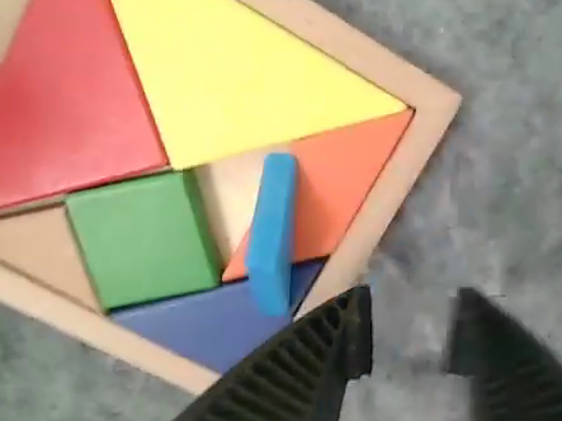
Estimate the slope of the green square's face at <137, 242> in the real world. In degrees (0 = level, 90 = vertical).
2°
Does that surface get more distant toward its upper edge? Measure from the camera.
No
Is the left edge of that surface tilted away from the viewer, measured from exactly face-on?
Yes
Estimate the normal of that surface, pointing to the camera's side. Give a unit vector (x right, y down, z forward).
x=-0.18, y=0.27, z=-0.94
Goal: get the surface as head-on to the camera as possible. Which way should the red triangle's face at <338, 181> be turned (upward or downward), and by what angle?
Turn it 12° up
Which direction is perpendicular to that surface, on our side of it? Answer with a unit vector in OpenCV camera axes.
x=-0.19, y=0.25, z=-0.95
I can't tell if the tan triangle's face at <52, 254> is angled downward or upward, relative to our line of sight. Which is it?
Down
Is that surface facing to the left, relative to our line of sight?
Yes
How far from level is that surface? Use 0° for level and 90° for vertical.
1°
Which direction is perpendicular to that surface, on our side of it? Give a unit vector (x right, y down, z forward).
x=-0.18, y=0.26, z=-0.95
